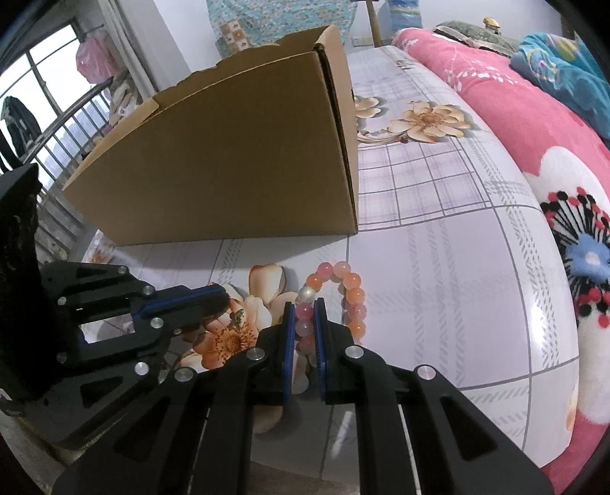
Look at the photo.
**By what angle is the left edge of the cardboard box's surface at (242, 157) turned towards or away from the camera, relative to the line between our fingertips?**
away from the camera by 7 deg

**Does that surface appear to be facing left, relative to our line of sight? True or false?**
true

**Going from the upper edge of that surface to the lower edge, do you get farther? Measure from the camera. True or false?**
true

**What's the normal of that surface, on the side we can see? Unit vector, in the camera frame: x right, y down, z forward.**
(-0.13, 0.86, -0.49)

